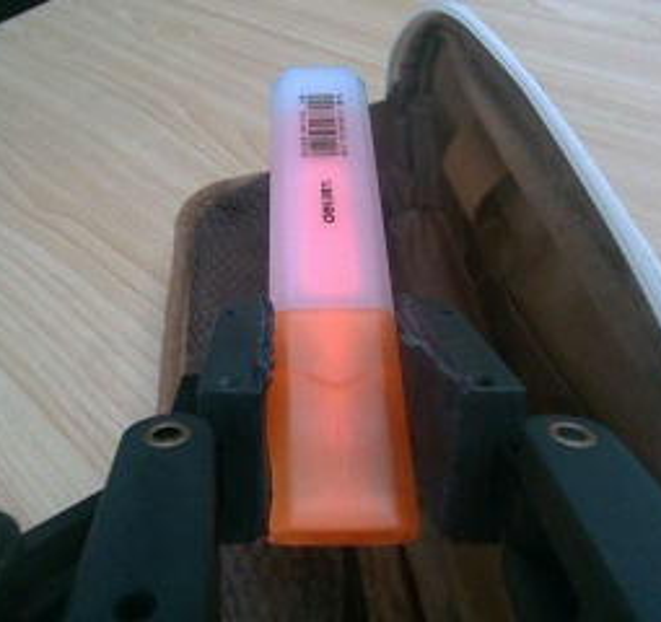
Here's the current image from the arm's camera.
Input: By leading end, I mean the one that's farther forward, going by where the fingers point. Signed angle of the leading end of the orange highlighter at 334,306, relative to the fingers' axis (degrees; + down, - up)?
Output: -45
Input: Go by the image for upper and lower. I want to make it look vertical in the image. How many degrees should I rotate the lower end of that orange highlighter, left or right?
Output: Turn it 3° left.
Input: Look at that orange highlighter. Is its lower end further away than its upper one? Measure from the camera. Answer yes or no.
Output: No.
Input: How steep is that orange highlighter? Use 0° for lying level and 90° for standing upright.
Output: 12°.
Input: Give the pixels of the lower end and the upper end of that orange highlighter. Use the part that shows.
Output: 345,545 and 323,66
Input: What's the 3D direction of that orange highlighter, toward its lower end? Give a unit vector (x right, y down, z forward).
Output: (0.04, 0.89, -0.46)
